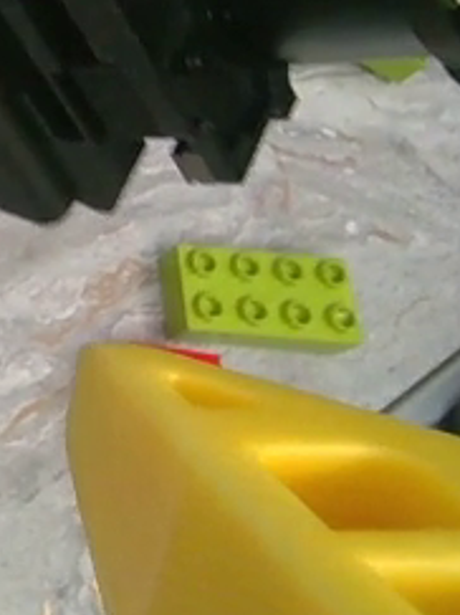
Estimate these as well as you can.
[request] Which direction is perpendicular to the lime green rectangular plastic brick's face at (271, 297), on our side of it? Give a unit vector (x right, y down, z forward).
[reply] (0.39, -0.19, -0.90)
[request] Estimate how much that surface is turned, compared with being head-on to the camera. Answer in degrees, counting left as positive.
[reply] -25
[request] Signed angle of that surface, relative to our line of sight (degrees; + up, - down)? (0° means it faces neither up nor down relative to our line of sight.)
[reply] 13
